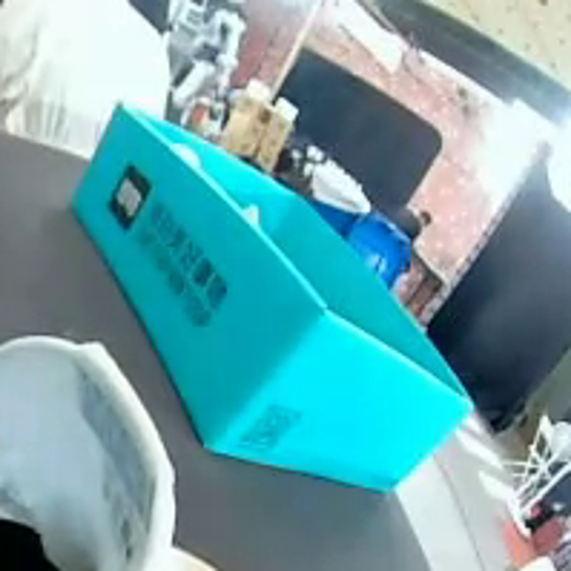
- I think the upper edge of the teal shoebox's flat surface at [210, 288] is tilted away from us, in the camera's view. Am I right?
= yes
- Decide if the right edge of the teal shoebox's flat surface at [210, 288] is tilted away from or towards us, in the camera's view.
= towards us
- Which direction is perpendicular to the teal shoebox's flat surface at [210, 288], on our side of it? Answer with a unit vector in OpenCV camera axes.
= x=-0.61, y=-0.29, z=-0.74
